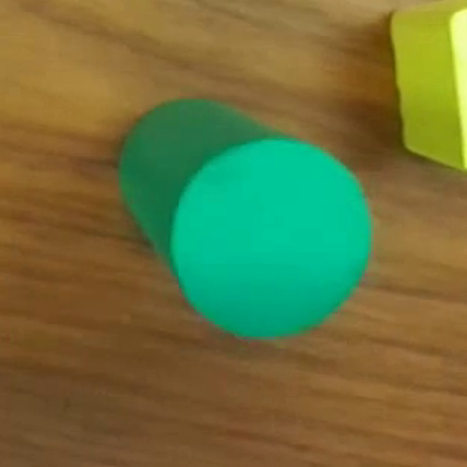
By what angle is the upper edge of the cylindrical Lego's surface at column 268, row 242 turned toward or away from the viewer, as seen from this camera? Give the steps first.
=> Normal (right, down, forward): (0.17, 0.28, -0.94)
Result: 17° toward.
